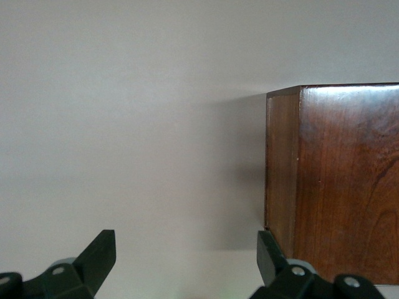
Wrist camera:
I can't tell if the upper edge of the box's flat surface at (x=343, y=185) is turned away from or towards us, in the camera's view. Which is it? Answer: Towards
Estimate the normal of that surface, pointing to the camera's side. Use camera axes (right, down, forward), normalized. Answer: [-0.03, 0.16, -0.99]
